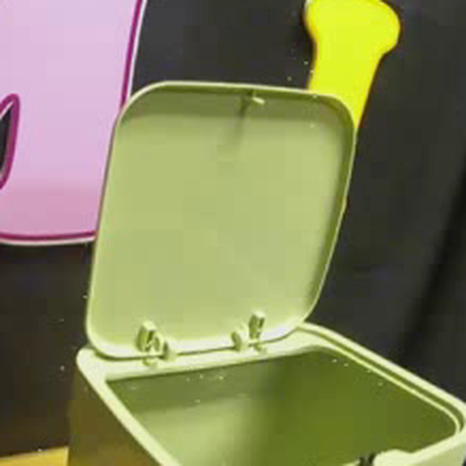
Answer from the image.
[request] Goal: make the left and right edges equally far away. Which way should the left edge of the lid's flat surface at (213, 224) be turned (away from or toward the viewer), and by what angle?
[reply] Turn it away from the viewer by 36°
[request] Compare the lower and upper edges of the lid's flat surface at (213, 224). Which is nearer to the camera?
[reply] Upper
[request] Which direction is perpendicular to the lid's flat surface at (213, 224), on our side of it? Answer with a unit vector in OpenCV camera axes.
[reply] x=0.59, y=0.27, z=-0.76
